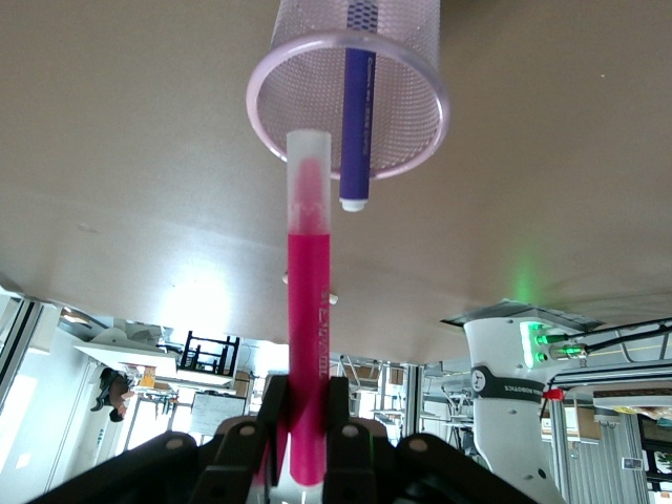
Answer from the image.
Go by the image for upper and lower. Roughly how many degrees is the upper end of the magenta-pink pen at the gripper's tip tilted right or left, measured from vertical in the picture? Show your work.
Ends: upper x=310, y=130; lower x=308, y=485
Result: 0 degrees.
